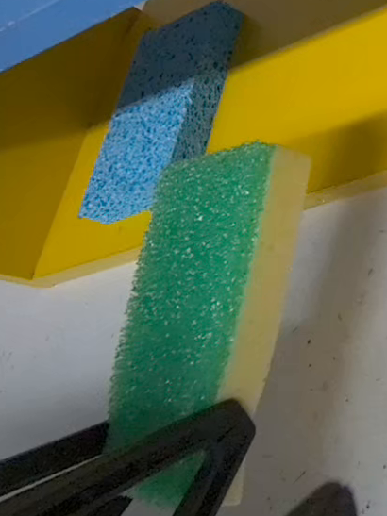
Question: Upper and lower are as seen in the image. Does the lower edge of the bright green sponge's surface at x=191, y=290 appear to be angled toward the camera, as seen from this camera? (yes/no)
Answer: yes

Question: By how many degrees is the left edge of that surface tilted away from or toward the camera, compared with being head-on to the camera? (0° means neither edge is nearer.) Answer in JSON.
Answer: {"direction": "away", "degrees": 58}

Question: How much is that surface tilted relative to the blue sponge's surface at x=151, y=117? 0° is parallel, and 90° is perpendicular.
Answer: 5°

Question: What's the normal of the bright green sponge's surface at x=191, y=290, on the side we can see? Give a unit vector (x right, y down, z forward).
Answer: x=-0.83, y=-0.20, z=-0.51

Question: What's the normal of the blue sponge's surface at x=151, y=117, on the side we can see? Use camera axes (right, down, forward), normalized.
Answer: x=-0.82, y=-0.29, z=-0.49

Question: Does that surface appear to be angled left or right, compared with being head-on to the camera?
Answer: left

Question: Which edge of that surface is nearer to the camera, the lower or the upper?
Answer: the lower edge

